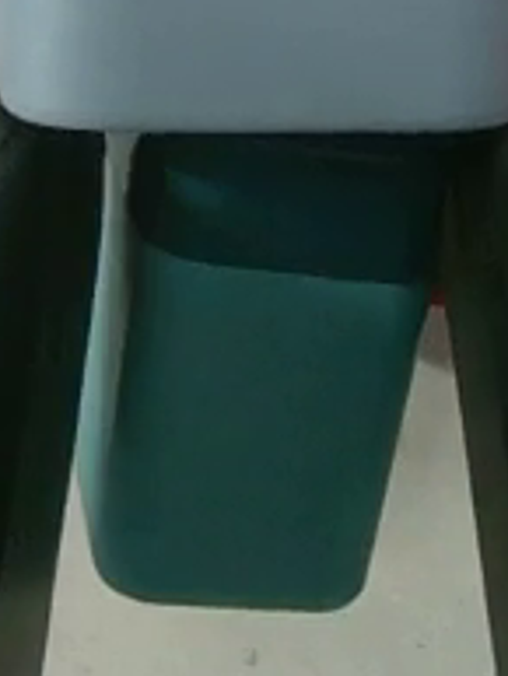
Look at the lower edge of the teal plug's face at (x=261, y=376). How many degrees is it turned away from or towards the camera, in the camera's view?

Away by 28 deg

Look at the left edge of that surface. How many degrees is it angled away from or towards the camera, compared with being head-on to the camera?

Towards by 5 deg

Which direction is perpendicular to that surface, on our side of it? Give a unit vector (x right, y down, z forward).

[0.07, 0.44, -0.89]

